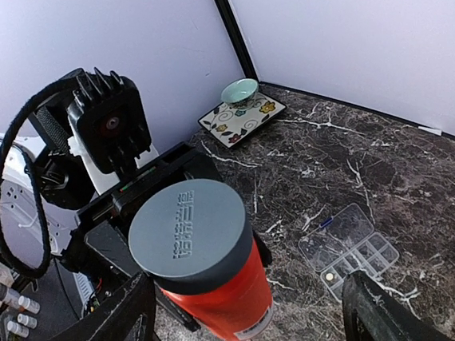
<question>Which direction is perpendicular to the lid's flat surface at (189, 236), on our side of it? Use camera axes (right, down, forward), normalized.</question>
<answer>[-0.24, -0.75, -0.61]</answer>
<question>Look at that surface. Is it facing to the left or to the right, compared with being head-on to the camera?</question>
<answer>Left.</answer>
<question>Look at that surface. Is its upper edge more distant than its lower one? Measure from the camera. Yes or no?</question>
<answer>Yes.</answer>
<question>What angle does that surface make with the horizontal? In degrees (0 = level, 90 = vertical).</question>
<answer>10°.</answer>
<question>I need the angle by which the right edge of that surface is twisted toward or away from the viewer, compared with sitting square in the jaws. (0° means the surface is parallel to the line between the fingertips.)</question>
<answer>Toward by 11°.</answer>
